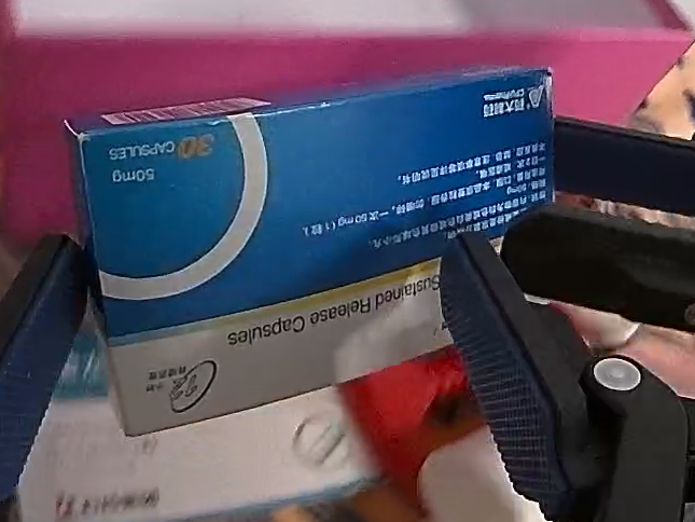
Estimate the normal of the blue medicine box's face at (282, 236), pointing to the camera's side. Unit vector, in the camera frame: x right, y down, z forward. (0.49, 0.28, -0.83)
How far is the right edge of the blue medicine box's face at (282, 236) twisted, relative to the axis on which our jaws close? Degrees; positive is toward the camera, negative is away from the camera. -22
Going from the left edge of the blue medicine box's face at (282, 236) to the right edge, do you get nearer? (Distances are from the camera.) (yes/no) no
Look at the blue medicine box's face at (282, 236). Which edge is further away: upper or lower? the lower edge
